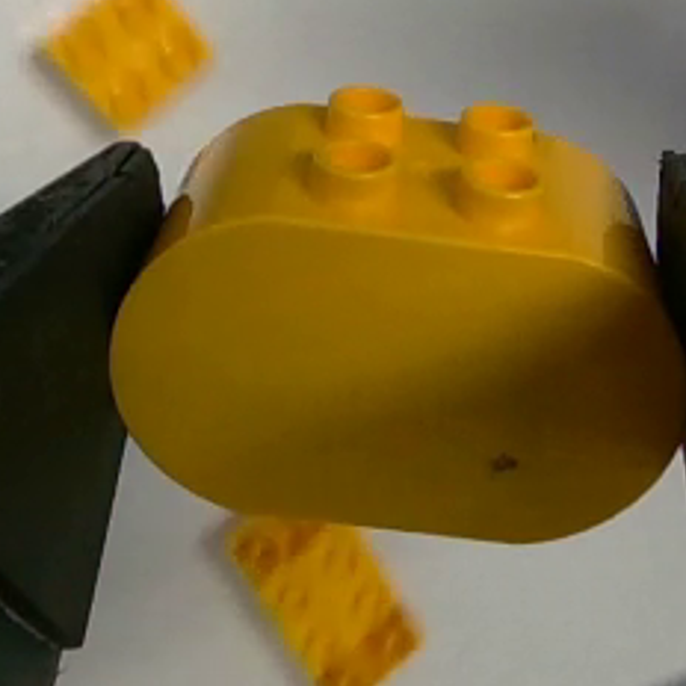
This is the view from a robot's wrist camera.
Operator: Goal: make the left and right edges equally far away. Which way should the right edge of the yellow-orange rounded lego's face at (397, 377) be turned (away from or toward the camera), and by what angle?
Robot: turn it away from the camera by 5 degrees
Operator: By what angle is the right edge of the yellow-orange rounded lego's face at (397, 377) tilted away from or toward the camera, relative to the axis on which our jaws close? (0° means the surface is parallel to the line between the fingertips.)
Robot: toward by 2 degrees
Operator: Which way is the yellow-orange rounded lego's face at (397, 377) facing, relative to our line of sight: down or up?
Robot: down
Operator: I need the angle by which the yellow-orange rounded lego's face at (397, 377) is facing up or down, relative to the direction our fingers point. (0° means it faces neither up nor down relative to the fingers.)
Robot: up by 31 degrees
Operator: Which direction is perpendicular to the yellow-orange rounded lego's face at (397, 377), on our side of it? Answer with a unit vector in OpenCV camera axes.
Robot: (-0.12, 0.56, -0.82)
